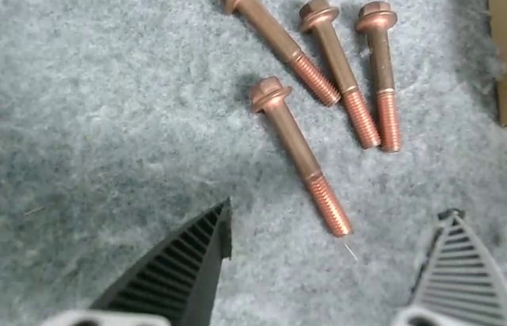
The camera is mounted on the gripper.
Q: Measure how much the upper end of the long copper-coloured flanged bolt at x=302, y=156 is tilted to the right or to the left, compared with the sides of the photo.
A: to the left by 28°
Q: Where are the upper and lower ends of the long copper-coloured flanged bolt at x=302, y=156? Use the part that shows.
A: x=261, y=80 and x=344, y=235
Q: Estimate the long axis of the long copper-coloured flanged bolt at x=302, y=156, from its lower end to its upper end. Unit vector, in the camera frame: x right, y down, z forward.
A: x=-0.47, y=-0.88, z=0.03
